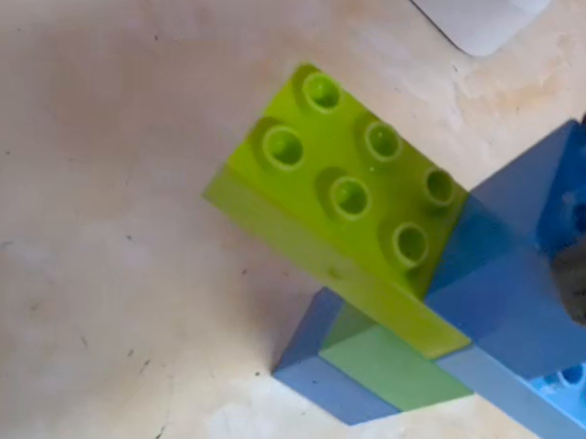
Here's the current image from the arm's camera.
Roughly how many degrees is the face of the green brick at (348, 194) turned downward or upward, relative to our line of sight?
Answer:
up by 16°
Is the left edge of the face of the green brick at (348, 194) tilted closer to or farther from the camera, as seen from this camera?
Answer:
closer
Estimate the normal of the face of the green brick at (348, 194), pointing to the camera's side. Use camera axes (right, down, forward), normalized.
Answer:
(0.19, -0.23, -0.95)
